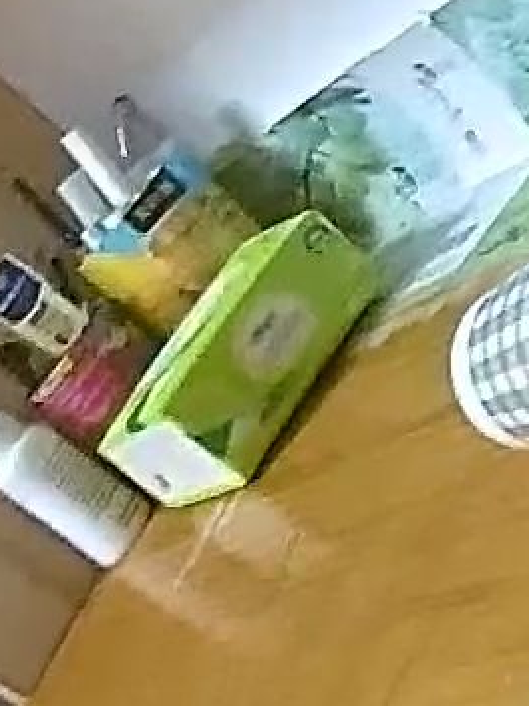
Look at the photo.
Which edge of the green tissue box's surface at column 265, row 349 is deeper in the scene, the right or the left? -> Right
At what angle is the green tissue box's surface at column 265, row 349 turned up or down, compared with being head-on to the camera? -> Up by 13 deg
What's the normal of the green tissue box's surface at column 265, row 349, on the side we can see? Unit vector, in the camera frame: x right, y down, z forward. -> (0.45, -0.20, -0.87)
